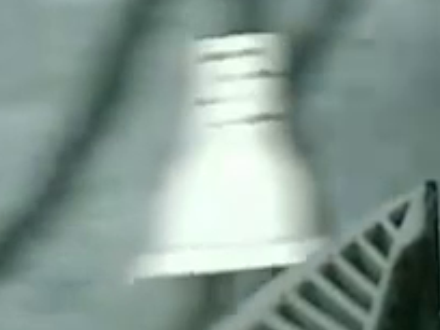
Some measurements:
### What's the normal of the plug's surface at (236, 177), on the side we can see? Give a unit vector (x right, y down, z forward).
x=-0.11, y=0.06, z=-0.99

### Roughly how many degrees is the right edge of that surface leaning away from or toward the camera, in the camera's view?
6° toward the camera

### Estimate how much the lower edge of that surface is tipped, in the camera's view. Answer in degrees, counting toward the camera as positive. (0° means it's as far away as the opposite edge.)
-4

